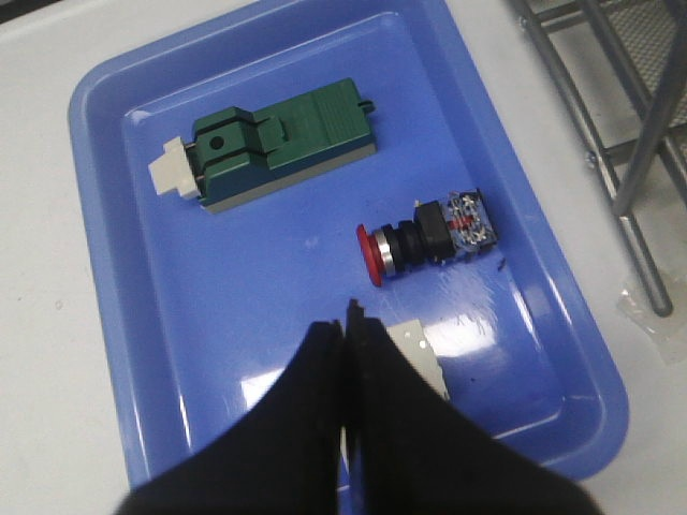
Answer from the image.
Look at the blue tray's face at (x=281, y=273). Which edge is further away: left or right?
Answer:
The left edge.
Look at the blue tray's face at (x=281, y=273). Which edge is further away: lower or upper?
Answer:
The upper edge.
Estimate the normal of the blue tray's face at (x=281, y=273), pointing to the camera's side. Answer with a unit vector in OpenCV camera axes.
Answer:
[-0.16, -0.22, -0.96]
